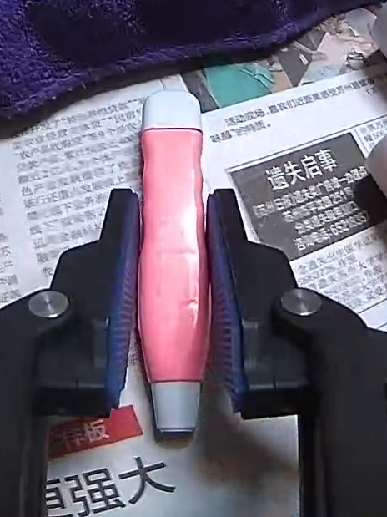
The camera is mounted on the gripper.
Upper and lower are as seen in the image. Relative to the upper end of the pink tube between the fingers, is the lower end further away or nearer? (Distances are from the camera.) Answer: Nearer
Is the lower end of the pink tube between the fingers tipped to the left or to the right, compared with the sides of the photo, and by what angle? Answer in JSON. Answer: {"direction": "right", "degrees": 1}
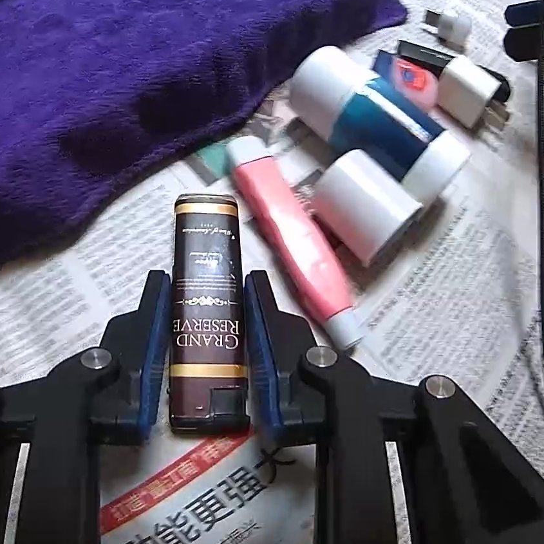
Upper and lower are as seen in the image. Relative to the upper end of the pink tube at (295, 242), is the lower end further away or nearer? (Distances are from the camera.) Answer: Nearer
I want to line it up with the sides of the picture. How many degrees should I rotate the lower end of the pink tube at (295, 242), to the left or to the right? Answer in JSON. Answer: {"turn": "left", "degrees": 29}
